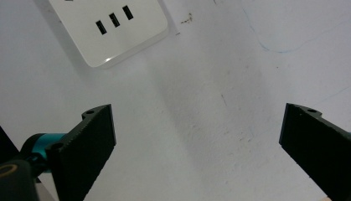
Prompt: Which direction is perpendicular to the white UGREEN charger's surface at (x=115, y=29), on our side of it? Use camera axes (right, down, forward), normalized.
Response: x=0.04, y=0.13, z=-0.99

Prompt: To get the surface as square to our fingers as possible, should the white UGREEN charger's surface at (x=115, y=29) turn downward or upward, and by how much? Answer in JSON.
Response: {"turn": "down", "degrees": 11}

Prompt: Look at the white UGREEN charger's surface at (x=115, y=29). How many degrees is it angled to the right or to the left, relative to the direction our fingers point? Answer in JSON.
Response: {"direction": "right", "degrees": 2}

